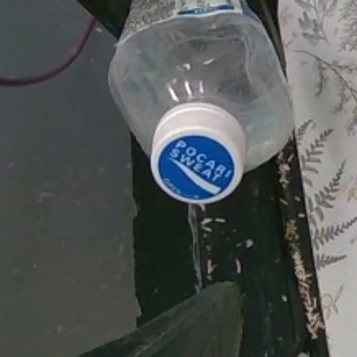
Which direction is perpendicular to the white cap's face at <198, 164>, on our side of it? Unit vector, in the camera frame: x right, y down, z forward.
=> [-0.10, 0.42, -0.90]
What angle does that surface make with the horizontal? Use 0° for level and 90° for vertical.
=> 59°
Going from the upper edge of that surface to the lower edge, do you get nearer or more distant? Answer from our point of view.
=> more distant
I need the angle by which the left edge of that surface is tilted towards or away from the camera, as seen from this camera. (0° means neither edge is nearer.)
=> 5° away from the camera
